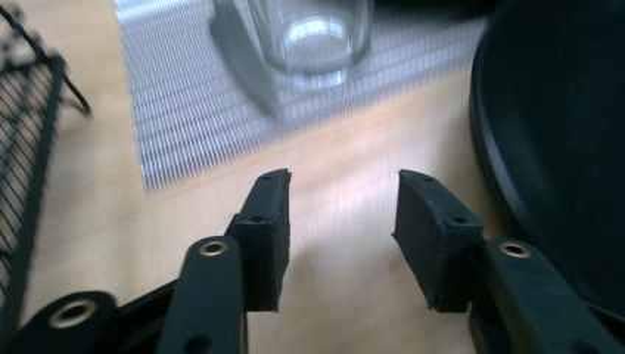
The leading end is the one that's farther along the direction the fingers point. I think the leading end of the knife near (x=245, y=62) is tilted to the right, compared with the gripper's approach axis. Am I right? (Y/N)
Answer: N
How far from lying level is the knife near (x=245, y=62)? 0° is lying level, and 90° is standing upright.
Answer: 0°.
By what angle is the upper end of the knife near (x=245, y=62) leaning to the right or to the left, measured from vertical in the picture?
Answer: To the left by 29°.
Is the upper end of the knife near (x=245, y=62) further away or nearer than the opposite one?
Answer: Further away.
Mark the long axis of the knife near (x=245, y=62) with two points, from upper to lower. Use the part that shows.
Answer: (x=211, y=3) and (x=275, y=115)
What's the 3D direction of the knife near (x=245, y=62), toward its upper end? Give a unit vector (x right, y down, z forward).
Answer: (-0.43, -0.75, 0.51)
